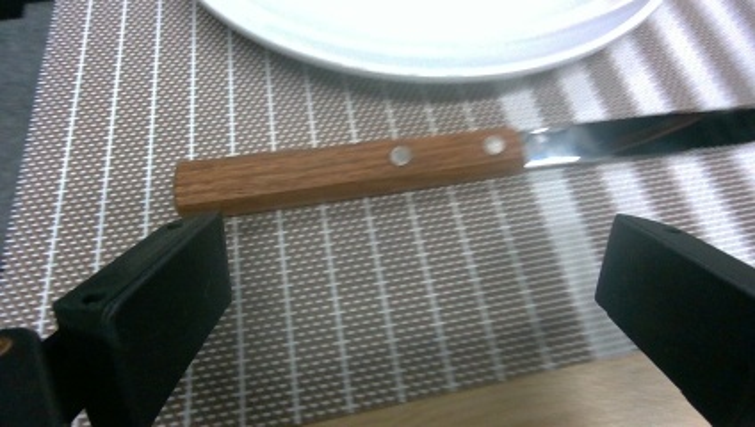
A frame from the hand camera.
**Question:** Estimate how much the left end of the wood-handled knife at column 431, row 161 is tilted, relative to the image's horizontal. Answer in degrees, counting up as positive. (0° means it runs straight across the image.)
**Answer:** -7

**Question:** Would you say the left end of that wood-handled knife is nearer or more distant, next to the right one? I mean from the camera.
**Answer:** nearer

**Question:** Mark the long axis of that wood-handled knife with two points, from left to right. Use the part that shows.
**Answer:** column 173, row 194 and column 754, row 120

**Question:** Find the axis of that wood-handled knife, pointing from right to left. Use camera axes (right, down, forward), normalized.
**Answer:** (-0.98, 0.14, -0.14)

